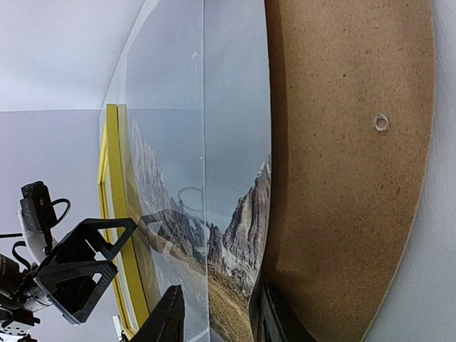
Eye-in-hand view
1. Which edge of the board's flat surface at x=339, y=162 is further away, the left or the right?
left
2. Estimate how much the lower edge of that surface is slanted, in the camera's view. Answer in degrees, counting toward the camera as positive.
-2
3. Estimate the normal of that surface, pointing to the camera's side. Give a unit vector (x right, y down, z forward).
[-0.82, 0.05, -0.58]
